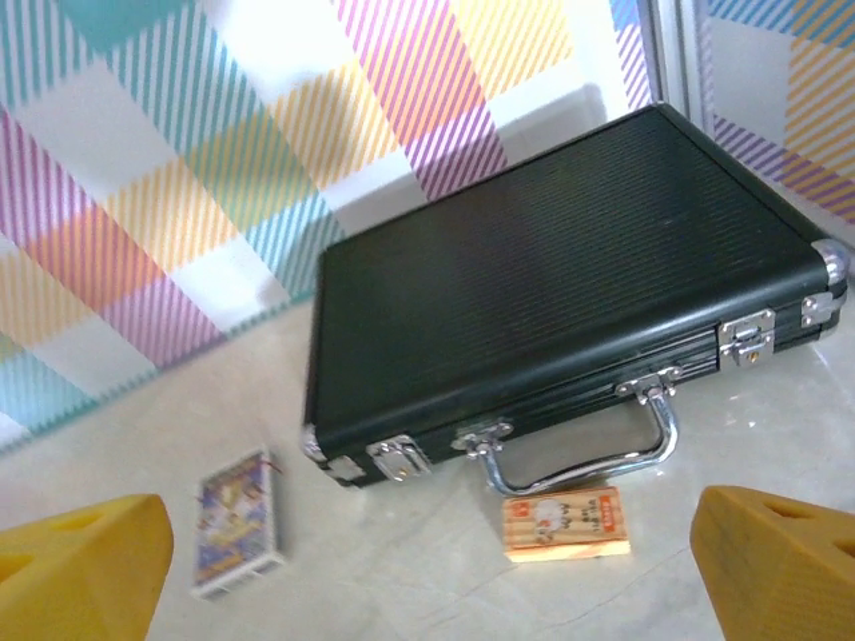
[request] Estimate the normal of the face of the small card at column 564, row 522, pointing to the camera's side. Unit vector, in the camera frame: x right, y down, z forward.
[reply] (-0.40, -0.64, -0.65)
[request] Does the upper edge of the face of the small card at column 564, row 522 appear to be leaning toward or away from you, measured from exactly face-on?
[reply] away
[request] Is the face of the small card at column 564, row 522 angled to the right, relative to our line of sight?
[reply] no
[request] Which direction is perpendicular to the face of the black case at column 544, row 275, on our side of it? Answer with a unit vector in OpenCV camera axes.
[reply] (-0.39, -0.65, -0.66)
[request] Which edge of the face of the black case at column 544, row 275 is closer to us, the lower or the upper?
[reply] lower
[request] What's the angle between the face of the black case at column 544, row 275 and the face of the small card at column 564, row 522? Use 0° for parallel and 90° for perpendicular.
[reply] 1°
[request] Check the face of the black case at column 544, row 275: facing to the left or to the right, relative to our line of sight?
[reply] left
